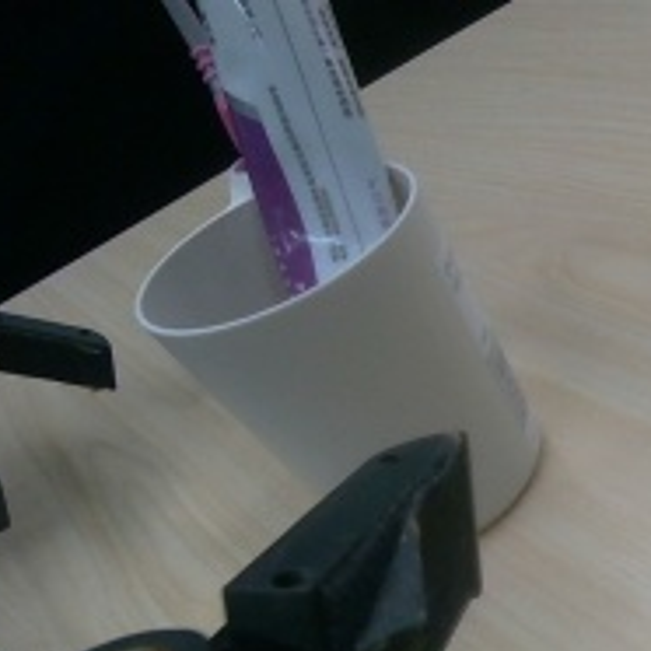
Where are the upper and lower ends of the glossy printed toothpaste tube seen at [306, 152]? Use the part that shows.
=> [266, 1] and [341, 285]
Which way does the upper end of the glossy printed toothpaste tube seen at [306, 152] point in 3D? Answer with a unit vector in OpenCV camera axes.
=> x=-0.22, y=-0.96, z=-0.18
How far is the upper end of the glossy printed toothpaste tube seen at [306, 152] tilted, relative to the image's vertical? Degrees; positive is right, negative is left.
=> -15
